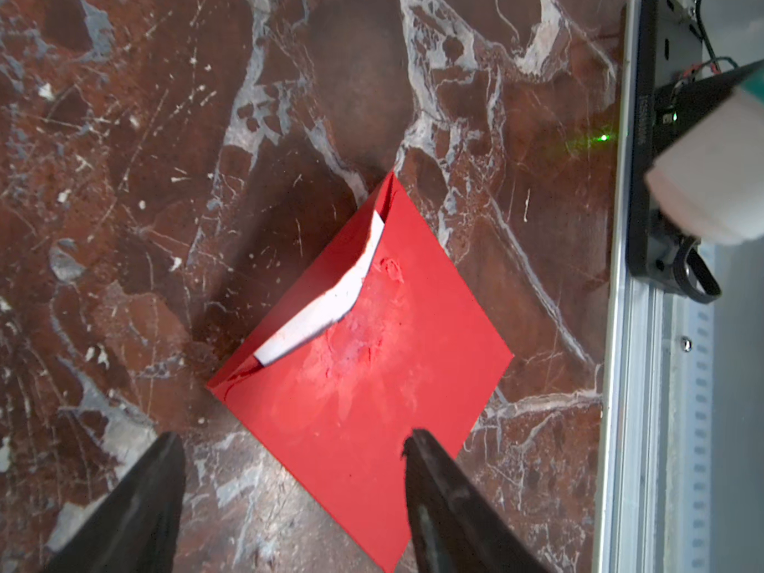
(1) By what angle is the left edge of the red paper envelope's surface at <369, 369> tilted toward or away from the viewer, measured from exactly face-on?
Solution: 38 degrees toward
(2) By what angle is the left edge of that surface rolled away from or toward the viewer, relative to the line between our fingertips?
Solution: 26 degrees toward
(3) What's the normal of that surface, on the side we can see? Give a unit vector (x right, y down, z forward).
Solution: (0.63, 0.06, -0.78)
